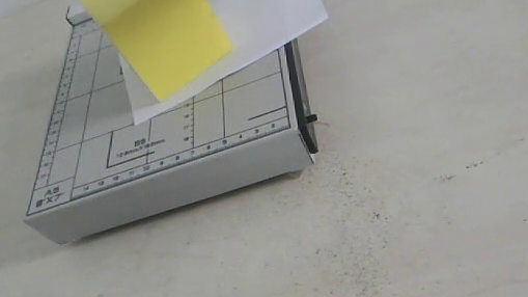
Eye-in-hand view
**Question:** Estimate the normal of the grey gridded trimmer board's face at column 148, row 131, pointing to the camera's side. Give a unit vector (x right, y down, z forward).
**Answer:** (-0.39, -0.64, -0.66)

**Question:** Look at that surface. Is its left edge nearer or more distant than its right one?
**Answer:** More distant.

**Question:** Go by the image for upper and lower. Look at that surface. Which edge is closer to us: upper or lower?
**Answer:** Lower.

